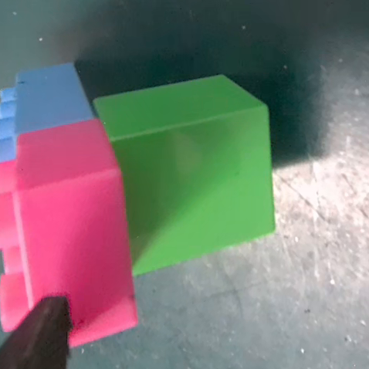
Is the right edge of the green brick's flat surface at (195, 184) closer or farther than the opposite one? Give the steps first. Normal (right, down, forward): [0.32, 0.36, -0.88]
Result: Farther
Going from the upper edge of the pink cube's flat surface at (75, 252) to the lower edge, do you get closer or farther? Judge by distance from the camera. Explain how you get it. Normal (right, down, forward): [0.27, 0.33, -0.91]
Result: Farther
